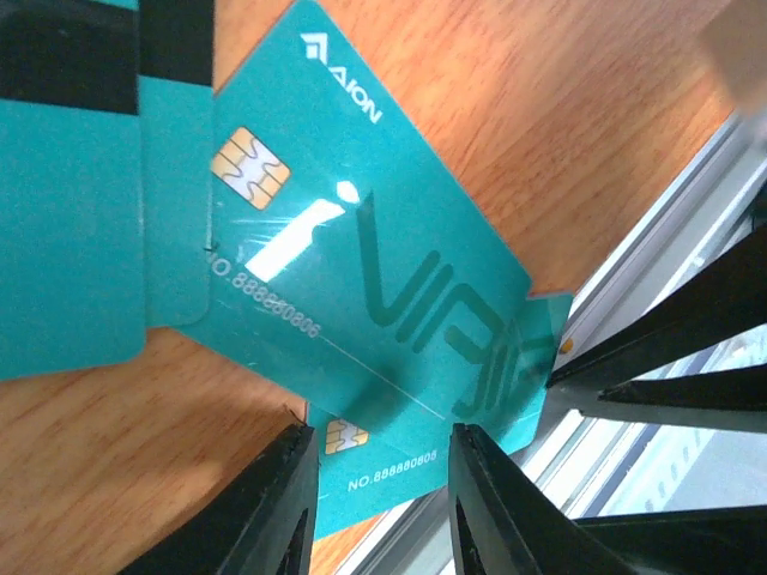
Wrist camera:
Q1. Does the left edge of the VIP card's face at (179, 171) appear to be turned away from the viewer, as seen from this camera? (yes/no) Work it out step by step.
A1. Normal (right, down, forward): x=0.57, y=0.30, z=-0.76
Result: no

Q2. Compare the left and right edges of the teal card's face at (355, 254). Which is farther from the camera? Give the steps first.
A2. Normal (right, down, forward): x=0.58, y=0.28, z=-0.77
Result: the right edge

